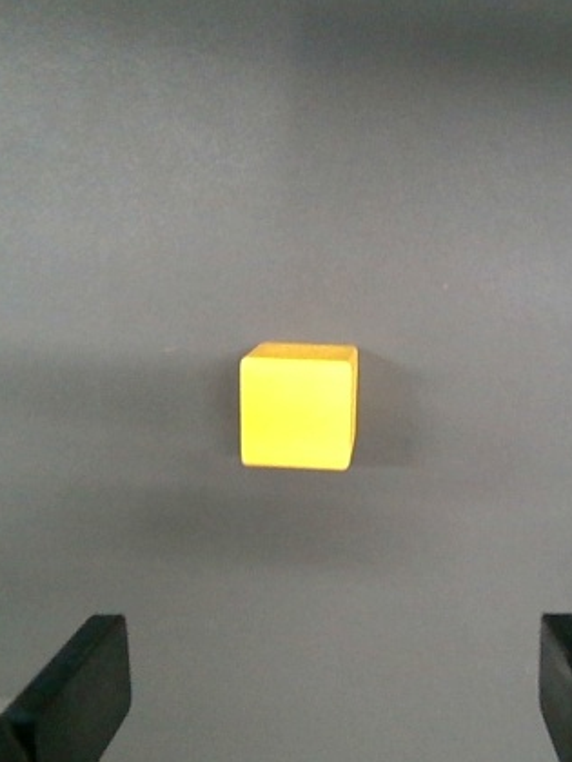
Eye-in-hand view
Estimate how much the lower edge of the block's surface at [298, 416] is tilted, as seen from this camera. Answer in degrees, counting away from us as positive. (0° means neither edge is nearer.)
14
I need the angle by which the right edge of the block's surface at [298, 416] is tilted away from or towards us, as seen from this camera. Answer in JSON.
{"direction": "towards", "degrees": 5}
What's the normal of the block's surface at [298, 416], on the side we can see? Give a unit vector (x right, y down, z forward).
(-0.10, 0.19, -0.98)
